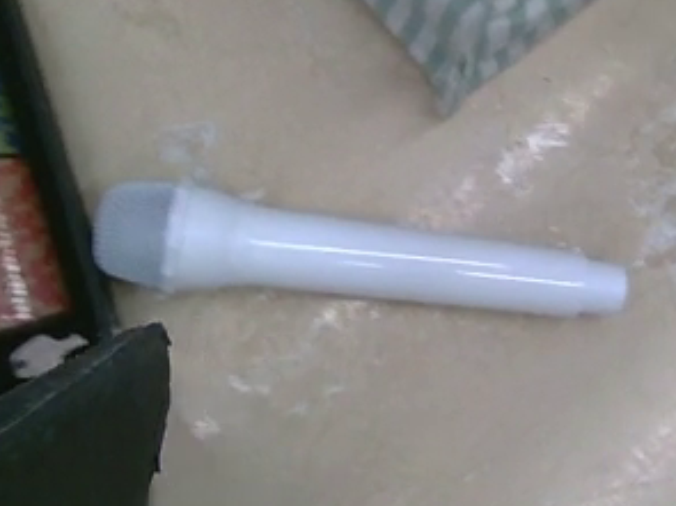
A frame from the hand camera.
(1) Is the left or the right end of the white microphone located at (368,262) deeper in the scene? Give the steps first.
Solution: Ends: right (626,297); left (94,224)
Axis, left to right (right, down, forward): [0.98, 0.14, 0.12]
Result: the right end
